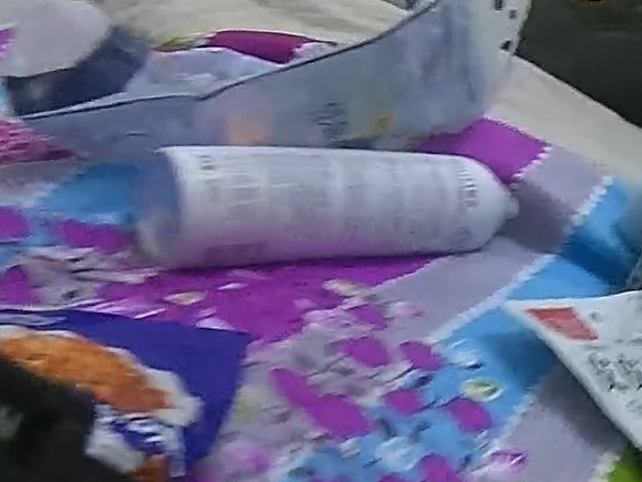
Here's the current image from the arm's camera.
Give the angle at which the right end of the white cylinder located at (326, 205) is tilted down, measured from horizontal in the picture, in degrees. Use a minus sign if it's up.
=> -1
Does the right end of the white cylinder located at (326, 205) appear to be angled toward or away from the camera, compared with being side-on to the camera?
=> away from the camera
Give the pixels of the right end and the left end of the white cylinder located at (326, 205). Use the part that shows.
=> (515, 206) and (138, 215)
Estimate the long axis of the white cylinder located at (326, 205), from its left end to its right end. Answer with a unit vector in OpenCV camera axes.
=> [0.83, -0.04, 0.56]
